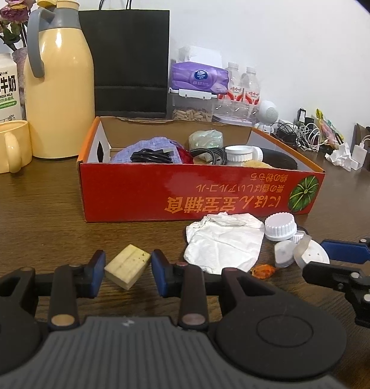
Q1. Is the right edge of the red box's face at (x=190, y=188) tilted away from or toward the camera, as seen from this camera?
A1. away from the camera

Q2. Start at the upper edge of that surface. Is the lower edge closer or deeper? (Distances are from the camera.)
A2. deeper

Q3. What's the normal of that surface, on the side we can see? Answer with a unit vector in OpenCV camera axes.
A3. (0.25, 0.56, -0.79)

